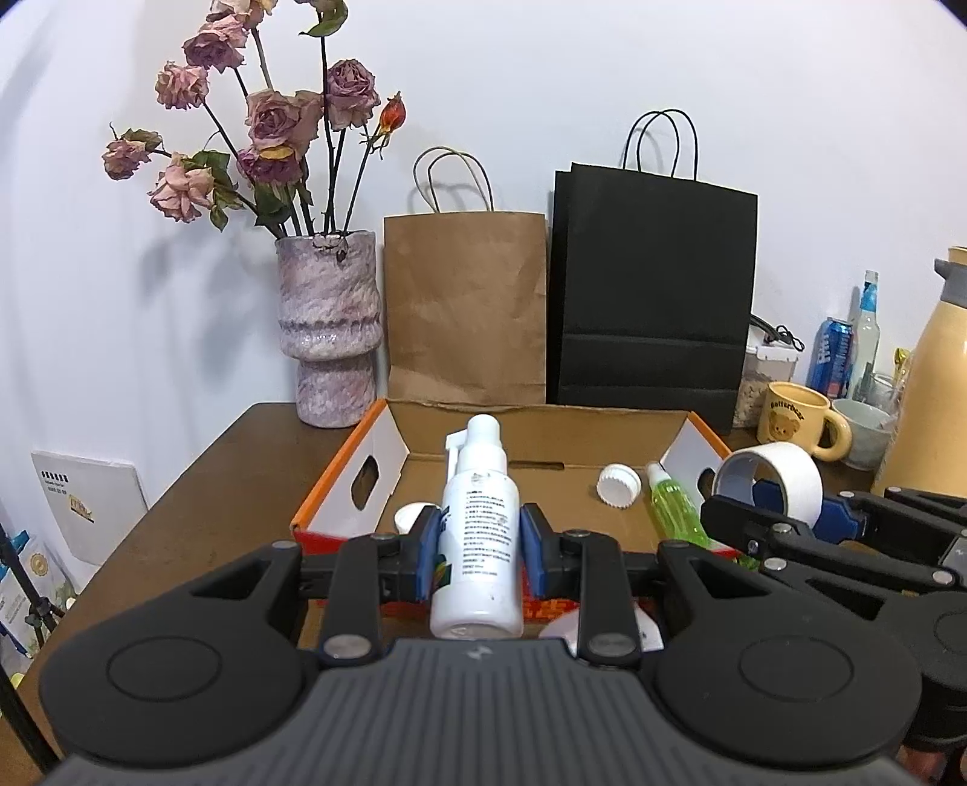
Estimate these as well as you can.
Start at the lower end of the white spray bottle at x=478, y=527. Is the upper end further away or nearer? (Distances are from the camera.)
Further away

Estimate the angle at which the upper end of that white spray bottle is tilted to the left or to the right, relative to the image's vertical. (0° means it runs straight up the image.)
Right by 1°

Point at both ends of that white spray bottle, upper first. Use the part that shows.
x=479, y=414 and x=477, y=639

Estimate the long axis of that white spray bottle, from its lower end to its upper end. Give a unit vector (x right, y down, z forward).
x=0.00, y=-0.50, z=0.86

